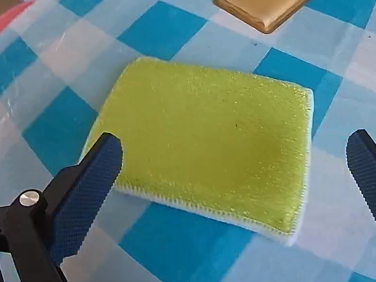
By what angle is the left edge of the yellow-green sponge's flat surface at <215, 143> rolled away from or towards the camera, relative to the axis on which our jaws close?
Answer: Away by 3 degrees
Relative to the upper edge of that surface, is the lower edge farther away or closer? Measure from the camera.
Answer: Closer
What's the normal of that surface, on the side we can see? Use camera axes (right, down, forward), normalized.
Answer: [-0.19, -0.41, -0.89]
